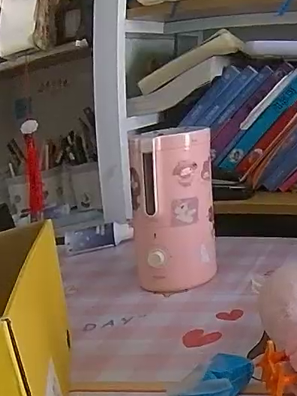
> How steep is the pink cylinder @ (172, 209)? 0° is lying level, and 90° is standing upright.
89 degrees.
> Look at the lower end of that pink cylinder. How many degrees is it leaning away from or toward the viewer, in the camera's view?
Away from the viewer by 13 degrees.
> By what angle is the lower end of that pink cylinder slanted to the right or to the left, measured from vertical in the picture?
To the right by 4 degrees.
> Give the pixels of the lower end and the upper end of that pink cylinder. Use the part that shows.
(179, 290) and (168, 129)
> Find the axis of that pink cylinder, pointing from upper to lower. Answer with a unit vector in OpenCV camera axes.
x=0.12, y=0.98, z=0.19
